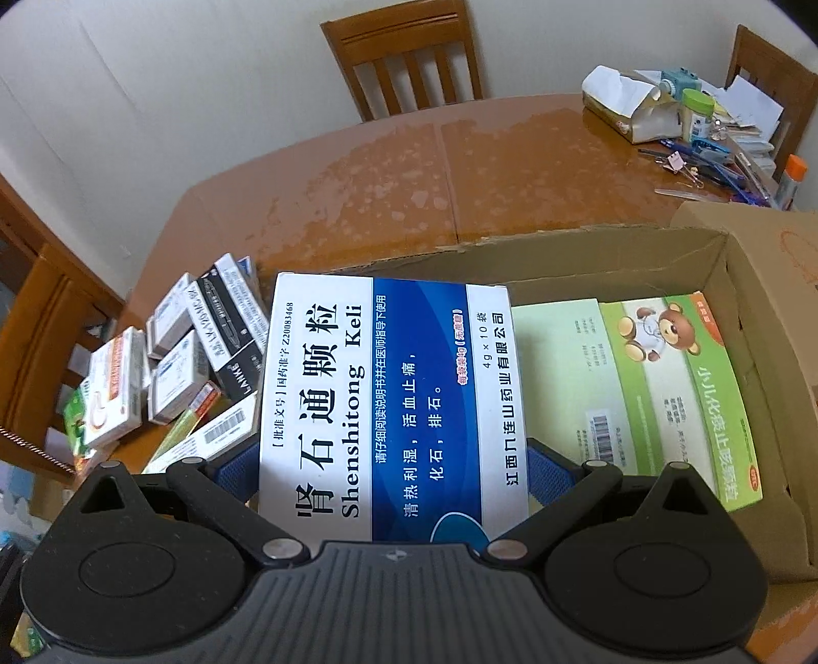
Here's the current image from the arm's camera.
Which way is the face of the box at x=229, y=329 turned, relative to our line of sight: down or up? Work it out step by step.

Normal (right, down, forward): x=-0.13, y=-0.34, z=-0.93
Result: Up

